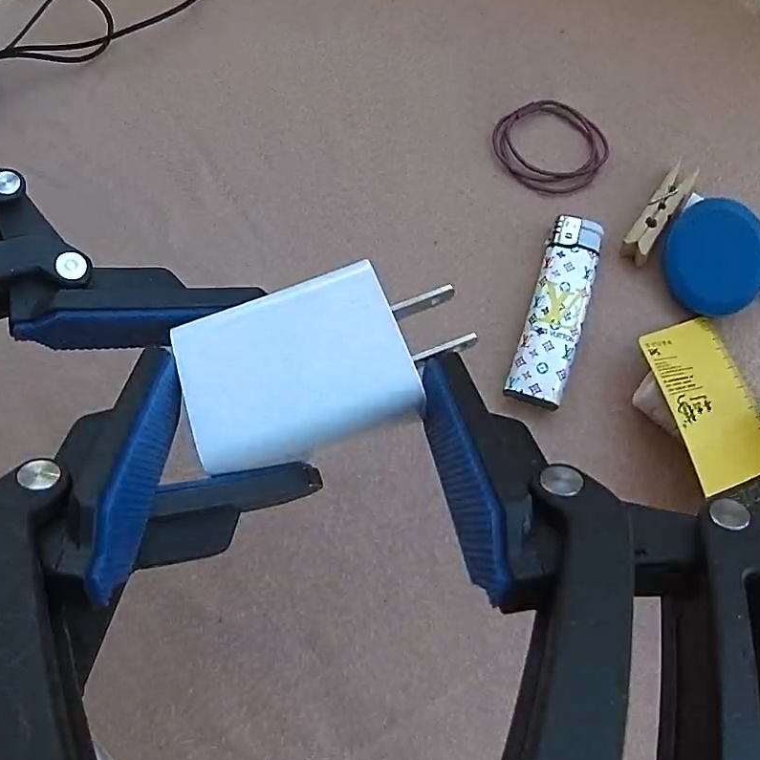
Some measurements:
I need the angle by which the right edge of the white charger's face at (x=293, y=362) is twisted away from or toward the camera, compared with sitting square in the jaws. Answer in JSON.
{"direction": "toward", "degrees": 5}
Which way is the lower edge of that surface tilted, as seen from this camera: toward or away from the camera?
Toward
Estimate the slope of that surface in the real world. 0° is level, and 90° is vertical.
6°
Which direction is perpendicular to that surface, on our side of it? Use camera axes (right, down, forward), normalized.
(0.04, -0.27, -0.96)
